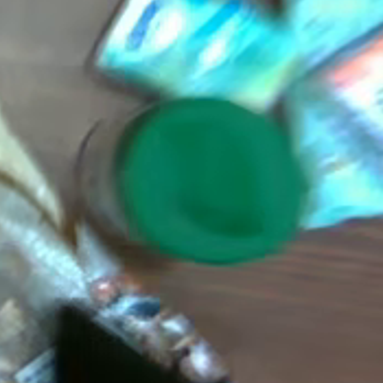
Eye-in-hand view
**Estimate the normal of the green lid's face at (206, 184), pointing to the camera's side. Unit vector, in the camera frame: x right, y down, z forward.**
(0.30, 0.05, -0.95)

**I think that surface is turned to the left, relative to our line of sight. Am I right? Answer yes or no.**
no

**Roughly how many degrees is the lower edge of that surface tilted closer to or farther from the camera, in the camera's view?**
farther from the camera by 2°

